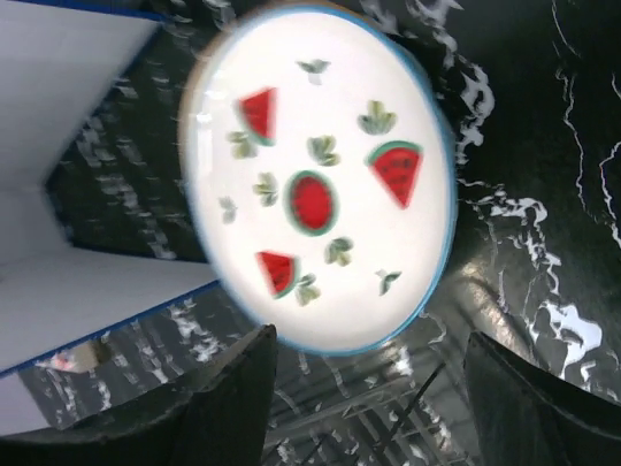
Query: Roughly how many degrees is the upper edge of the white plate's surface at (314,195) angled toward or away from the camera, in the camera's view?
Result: 11° toward.
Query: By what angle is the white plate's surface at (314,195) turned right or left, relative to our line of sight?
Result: 40° left.
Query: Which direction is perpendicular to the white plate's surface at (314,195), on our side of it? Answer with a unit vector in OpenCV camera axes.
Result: x=-0.65, y=0.20, z=-0.73
